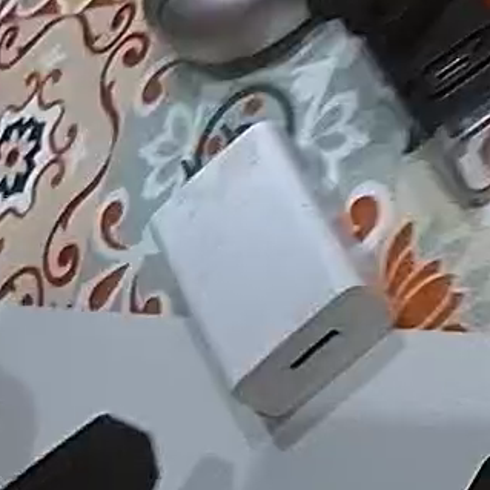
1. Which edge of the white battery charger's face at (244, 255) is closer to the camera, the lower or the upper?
the lower edge
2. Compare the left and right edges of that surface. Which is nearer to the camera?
the right edge
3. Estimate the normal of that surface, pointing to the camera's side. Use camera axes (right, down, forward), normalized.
[-0.53, -0.36, -0.77]
